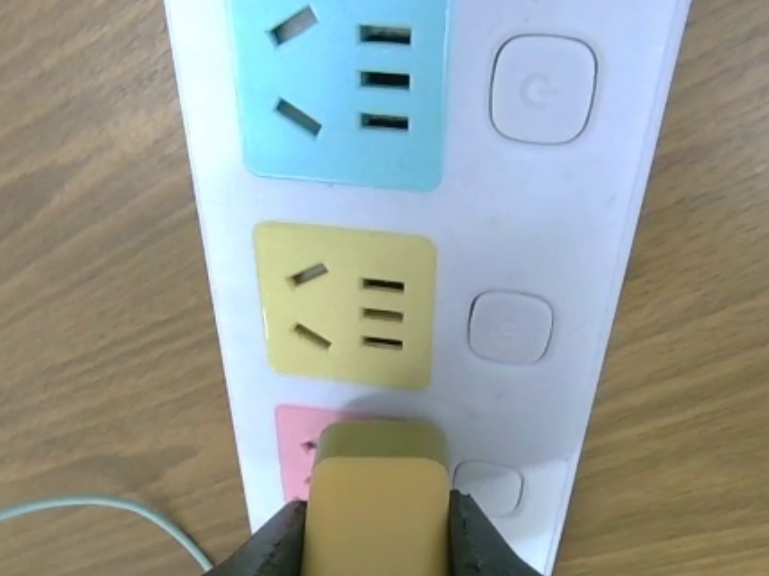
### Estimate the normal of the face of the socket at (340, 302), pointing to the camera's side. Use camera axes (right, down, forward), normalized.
x=-0.21, y=0.46, z=-0.86

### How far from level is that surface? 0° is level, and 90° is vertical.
1°.

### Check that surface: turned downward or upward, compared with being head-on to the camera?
Down.

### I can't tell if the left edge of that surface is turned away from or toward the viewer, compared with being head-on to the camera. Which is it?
Away.

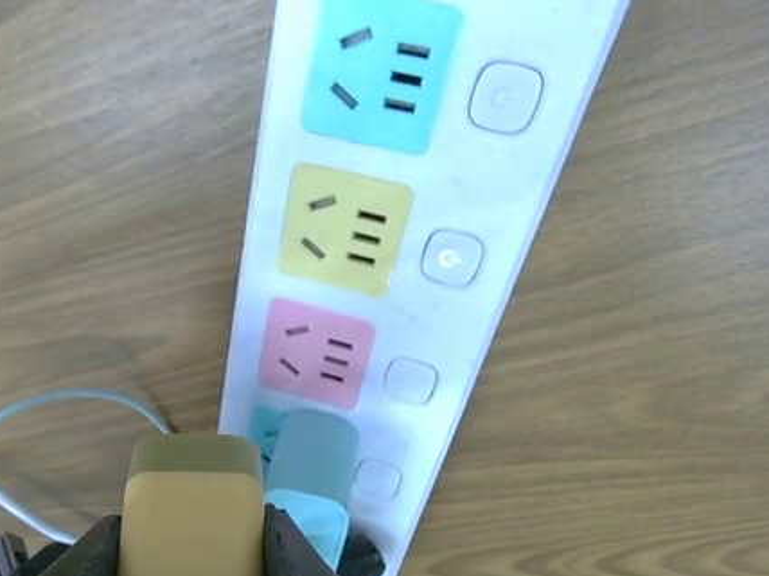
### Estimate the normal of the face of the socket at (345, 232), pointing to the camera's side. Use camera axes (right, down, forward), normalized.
x=-0.14, y=0.41, z=-0.90

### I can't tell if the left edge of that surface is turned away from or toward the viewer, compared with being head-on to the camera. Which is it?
Away.

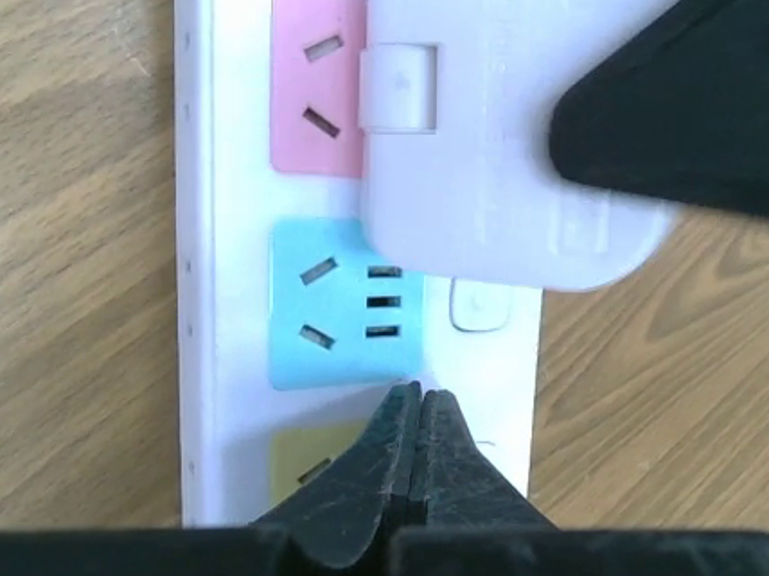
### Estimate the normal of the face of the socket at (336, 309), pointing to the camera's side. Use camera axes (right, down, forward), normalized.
x=0.39, y=0.14, z=-0.91

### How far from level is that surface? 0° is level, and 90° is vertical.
2°.

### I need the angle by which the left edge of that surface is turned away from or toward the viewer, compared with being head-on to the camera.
20° toward.

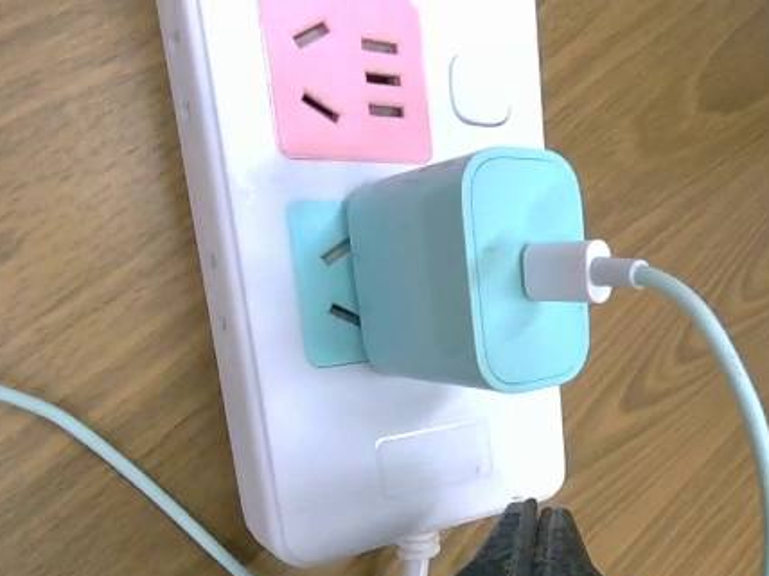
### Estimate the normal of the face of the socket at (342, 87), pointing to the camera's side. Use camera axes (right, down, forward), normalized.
x=0.38, y=-0.05, z=-0.92

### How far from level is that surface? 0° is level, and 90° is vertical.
1°.

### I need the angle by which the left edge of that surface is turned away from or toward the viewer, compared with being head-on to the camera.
21° toward.

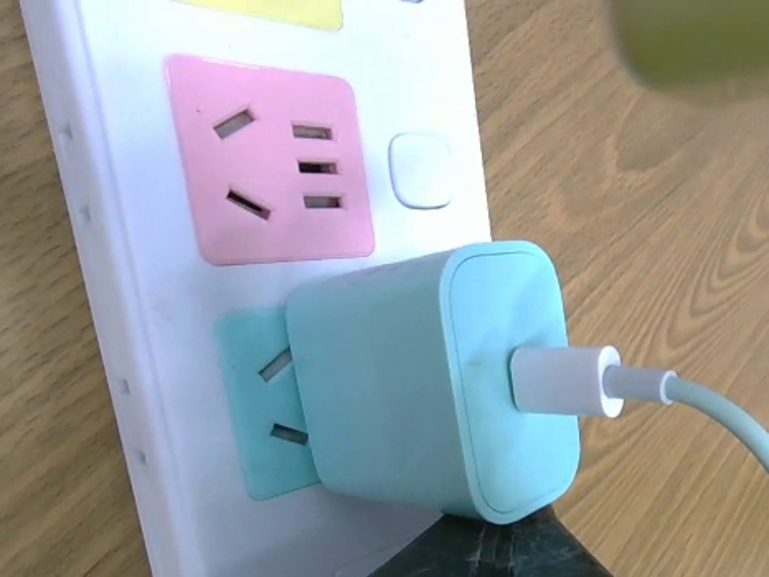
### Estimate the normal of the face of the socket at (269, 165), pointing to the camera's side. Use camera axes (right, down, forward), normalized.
x=0.49, y=-0.08, z=-0.87

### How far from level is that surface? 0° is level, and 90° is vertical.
2°.

